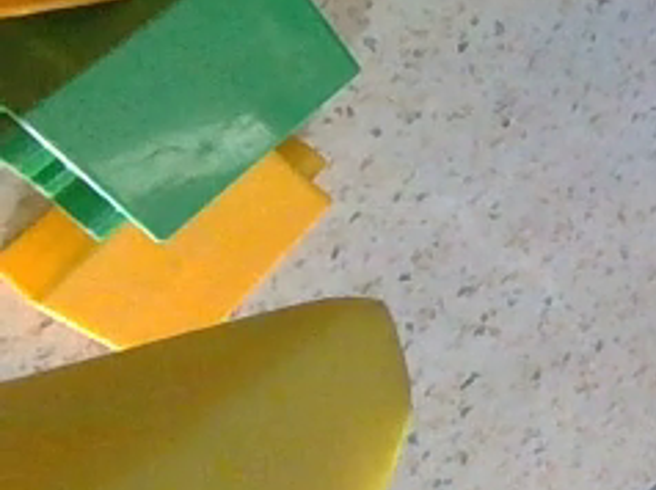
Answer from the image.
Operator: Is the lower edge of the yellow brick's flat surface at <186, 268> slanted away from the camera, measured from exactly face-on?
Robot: Yes.
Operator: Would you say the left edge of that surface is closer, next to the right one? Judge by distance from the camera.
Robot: Yes.
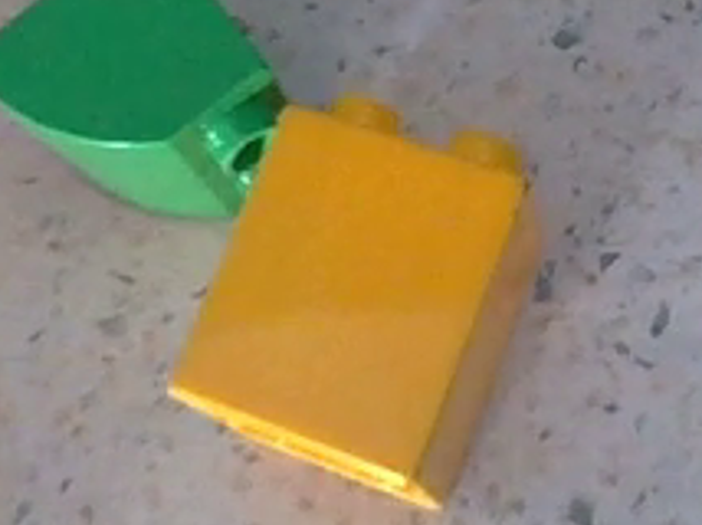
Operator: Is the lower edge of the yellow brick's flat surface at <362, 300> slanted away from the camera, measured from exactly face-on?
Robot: No.
